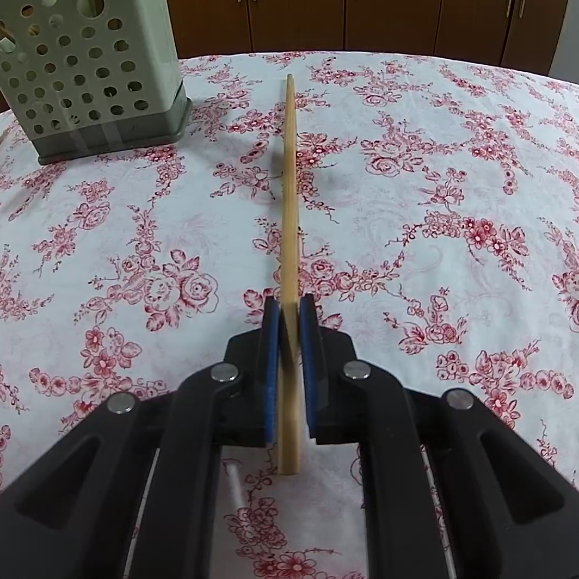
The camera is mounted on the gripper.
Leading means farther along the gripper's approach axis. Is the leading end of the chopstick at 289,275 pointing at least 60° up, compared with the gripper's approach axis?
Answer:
No.
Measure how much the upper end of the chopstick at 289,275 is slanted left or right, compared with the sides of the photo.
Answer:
0°.
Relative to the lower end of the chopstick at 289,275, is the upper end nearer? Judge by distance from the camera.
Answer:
No.
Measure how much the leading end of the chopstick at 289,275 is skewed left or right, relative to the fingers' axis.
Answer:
0°.
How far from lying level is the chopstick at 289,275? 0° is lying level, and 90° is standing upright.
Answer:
0°.
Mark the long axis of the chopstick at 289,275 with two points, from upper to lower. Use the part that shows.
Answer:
289,74 and 289,474
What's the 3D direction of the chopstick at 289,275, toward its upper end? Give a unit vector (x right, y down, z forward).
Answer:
[0.00, -0.88, 0.48]
